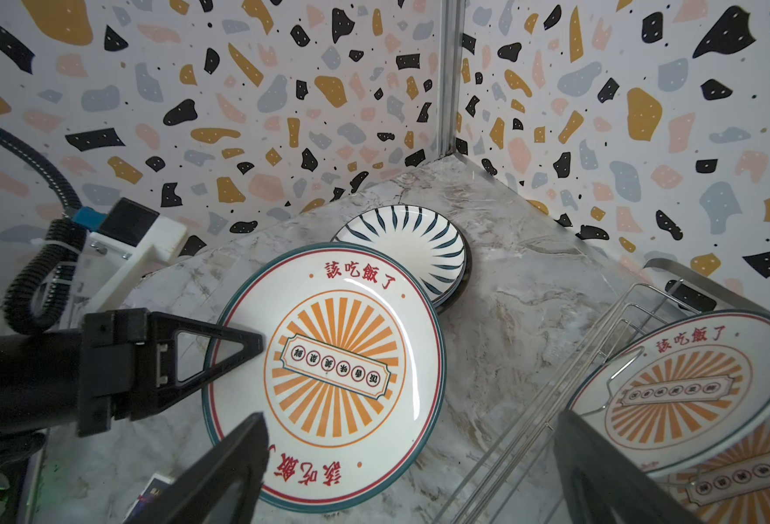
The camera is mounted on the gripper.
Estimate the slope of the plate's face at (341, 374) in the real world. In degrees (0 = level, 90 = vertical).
26°
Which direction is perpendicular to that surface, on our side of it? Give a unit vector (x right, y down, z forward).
[-0.03, -0.30, -0.95]
